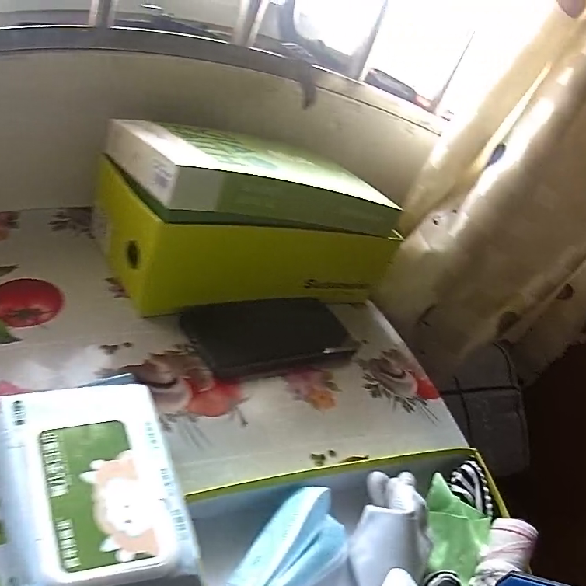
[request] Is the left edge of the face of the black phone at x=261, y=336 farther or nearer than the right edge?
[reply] nearer
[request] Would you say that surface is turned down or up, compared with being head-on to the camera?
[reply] up
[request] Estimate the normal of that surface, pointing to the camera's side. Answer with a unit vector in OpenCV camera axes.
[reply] x=0.37, y=-0.75, z=-0.54
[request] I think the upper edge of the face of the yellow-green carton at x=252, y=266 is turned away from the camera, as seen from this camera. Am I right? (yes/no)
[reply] no
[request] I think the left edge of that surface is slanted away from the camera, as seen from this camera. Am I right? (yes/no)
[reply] no
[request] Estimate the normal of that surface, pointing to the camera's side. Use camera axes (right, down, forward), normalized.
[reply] x=0.49, y=0.66, z=-0.57
